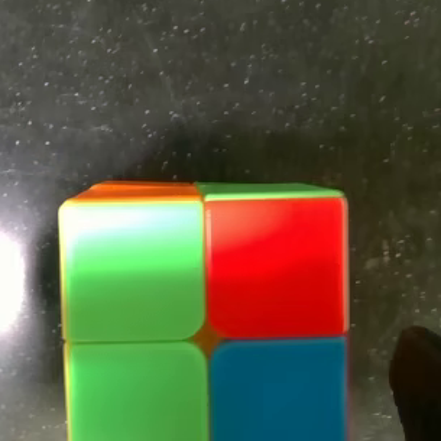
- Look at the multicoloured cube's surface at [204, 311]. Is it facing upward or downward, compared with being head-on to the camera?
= down
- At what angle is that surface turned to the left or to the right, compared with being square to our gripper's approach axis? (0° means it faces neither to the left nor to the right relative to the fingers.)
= right by 2°
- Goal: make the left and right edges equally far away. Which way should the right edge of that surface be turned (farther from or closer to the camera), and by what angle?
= turn it closer to the camera by 6°
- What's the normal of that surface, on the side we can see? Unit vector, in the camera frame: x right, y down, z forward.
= (0.13, 0.12, -0.98)
